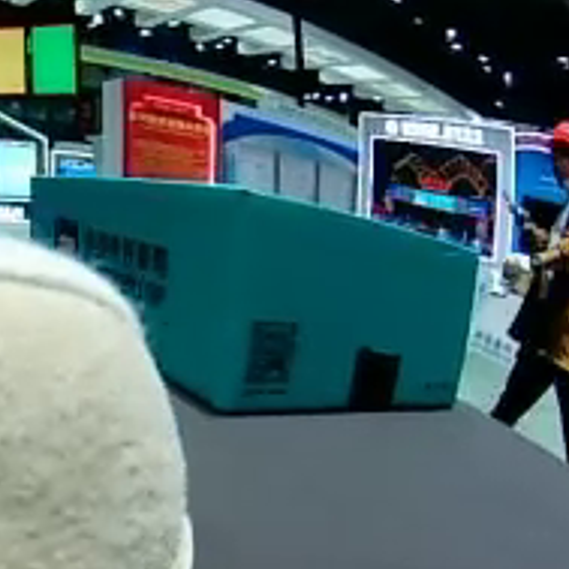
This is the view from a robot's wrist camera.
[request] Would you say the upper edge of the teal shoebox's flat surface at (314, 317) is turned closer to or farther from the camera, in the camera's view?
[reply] Closer
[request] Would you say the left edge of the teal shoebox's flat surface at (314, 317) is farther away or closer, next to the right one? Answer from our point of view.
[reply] Closer
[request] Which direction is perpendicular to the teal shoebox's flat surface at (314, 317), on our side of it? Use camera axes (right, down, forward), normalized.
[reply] (0.66, 0.17, -0.73)
